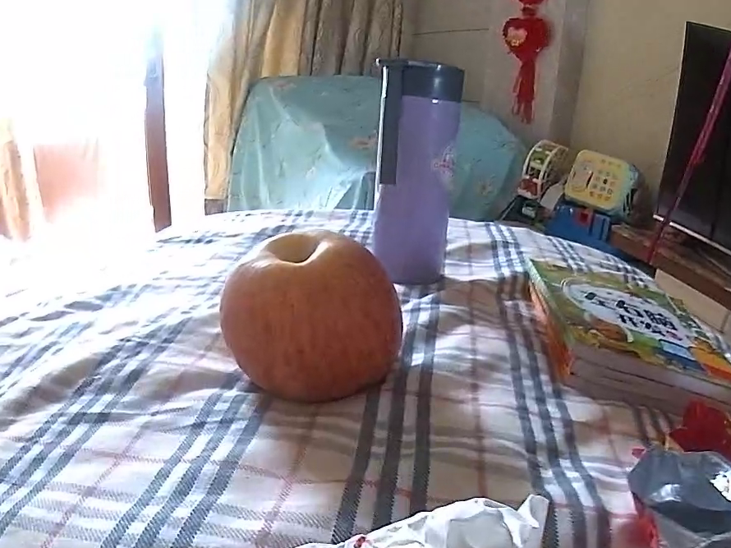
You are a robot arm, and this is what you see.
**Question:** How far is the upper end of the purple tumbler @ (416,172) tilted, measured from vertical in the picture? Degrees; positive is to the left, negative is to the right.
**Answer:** -8

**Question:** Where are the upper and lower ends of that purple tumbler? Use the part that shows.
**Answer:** (431,62) and (400,285)

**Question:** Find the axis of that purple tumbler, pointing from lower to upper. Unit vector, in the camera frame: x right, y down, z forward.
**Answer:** x=0.09, y=-0.94, z=-0.33

